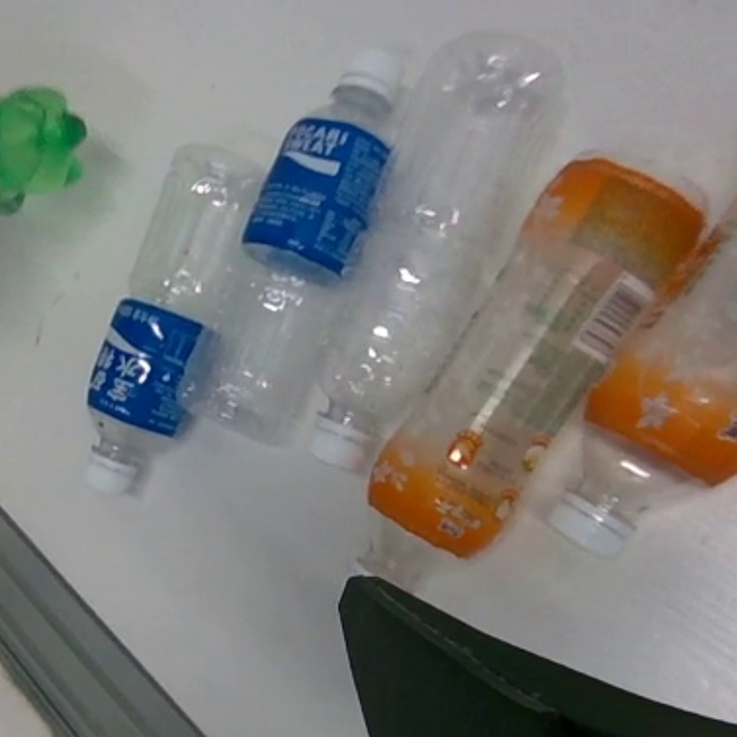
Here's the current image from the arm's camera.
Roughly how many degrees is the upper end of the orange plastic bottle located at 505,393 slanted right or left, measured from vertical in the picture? Right by 35°.
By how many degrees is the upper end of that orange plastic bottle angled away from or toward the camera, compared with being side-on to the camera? Away by 7°.
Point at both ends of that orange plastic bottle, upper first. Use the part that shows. 660,172 and 375,577
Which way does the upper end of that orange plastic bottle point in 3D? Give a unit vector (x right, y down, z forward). (0.53, -0.85, 0.07)
